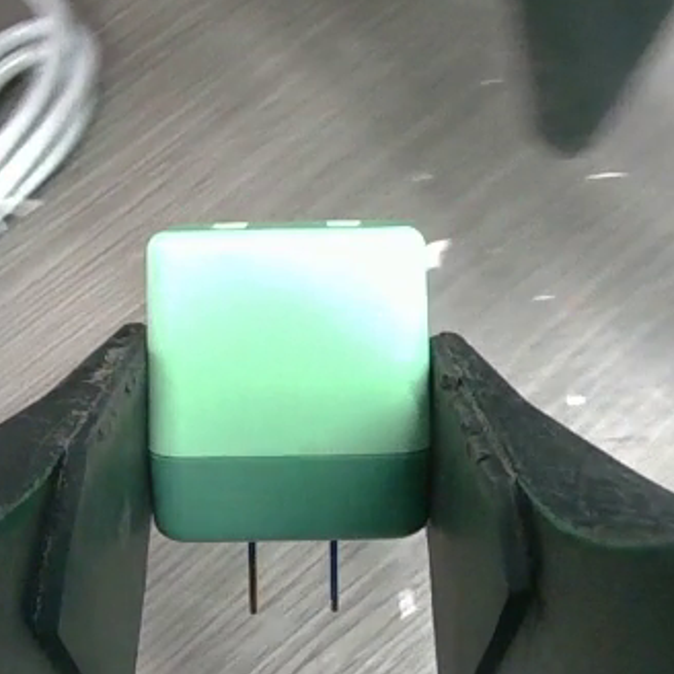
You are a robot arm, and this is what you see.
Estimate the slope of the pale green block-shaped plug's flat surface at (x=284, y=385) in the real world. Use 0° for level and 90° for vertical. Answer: 23°
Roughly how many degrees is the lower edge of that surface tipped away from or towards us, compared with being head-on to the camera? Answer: Away from us by 11°
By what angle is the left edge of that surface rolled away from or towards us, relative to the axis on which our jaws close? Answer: Away from us by 1°
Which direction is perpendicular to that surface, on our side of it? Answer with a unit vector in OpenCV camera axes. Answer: [0.02, 0.14, -0.99]
